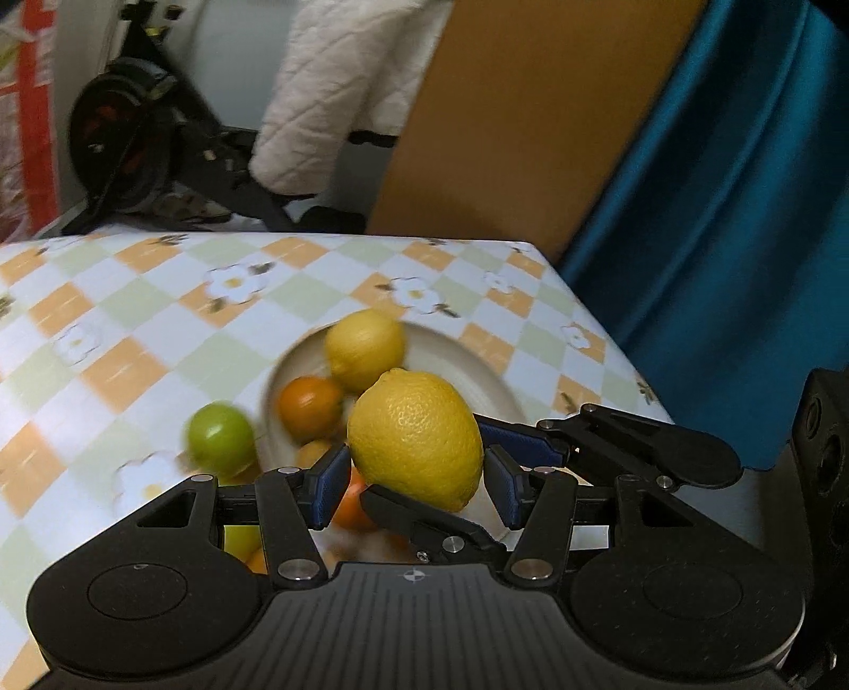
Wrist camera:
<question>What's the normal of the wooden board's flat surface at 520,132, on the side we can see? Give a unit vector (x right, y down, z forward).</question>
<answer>x=-0.09, y=0.69, z=-0.72</answer>
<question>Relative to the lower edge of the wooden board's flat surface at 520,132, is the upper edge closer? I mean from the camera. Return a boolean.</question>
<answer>True</answer>
